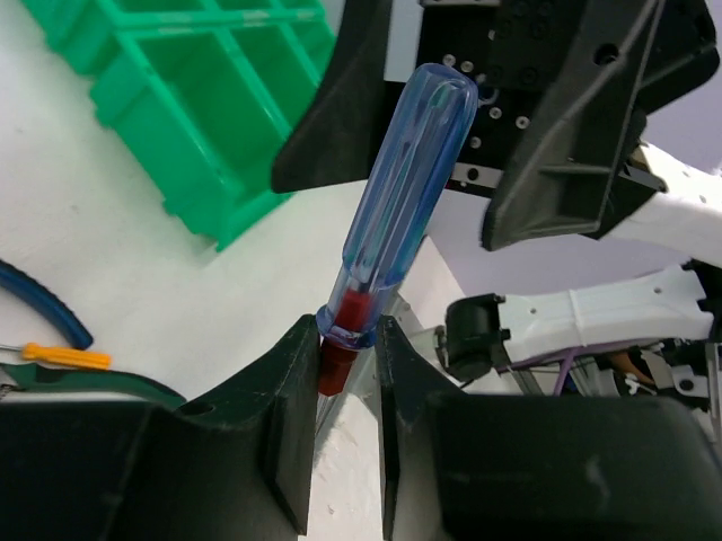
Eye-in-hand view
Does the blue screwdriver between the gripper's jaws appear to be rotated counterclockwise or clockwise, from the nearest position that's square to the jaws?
CW

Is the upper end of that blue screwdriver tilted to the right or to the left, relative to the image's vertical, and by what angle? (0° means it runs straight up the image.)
23° right

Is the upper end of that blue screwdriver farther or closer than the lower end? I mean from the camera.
closer

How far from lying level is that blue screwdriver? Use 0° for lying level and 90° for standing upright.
47°

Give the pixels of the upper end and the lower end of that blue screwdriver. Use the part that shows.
(458, 71) and (319, 393)

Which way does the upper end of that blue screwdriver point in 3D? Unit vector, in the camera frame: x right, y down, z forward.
x=0.38, y=-0.89, z=-0.25

